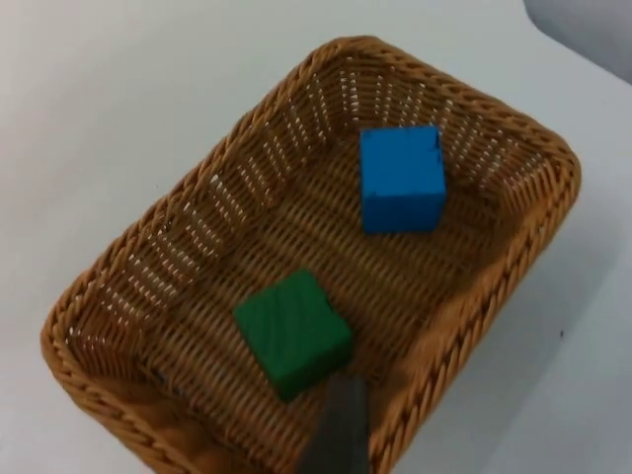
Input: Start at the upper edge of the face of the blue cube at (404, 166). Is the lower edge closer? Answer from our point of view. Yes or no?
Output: Yes
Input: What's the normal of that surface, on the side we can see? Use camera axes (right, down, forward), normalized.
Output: (-0.05, -0.45, -0.89)
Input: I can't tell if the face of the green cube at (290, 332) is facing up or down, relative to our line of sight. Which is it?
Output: Up
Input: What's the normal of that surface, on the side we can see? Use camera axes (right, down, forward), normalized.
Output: (-0.03, -0.50, -0.86)
